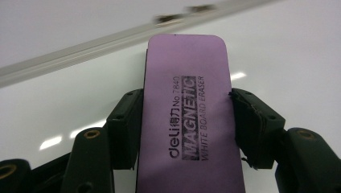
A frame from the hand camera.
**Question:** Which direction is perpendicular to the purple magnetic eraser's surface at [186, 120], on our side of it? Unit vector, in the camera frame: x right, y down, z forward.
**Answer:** (0.03, -0.39, -0.92)

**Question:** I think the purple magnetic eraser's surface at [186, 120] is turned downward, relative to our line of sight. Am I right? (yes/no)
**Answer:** No.

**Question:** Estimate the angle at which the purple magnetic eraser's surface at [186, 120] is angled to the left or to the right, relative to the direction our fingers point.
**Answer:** Right by 2 degrees.

